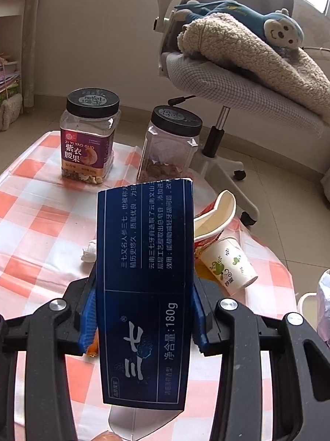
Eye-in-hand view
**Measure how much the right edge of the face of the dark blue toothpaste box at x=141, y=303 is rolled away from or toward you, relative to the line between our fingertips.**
toward me by 11 degrees

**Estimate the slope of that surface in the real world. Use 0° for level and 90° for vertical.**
39 degrees

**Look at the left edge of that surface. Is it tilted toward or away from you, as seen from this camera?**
away from me

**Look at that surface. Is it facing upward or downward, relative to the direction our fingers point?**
upward

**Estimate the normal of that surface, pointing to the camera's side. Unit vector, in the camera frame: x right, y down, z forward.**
(-0.08, -0.13, -0.99)

